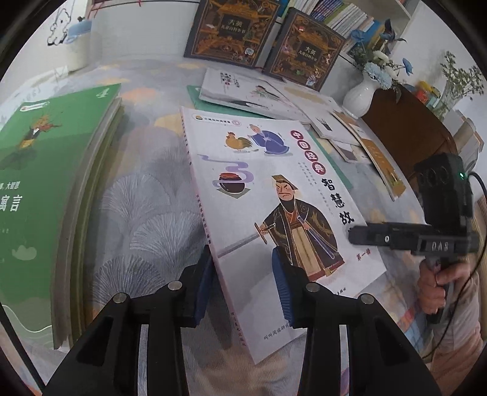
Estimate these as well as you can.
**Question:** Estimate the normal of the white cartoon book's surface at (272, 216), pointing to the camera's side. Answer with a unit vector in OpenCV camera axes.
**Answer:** x=0.32, y=-0.52, z=-0.79

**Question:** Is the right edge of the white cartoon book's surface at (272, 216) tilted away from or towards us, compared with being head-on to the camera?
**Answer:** Away

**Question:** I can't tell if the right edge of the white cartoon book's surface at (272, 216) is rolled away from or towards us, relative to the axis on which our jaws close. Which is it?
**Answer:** Away

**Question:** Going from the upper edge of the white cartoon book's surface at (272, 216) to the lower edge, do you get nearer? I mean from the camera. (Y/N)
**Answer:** Y

